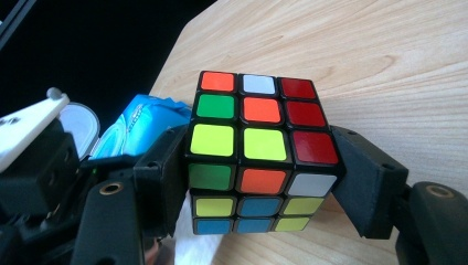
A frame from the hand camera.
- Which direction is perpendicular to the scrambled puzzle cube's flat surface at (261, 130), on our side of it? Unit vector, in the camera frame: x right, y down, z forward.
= [0.09, -0.68, -0.72]
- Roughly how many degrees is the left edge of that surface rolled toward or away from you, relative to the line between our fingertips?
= 5 degrees toward
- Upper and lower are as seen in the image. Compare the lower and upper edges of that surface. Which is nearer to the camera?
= lower
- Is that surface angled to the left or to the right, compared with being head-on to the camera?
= right
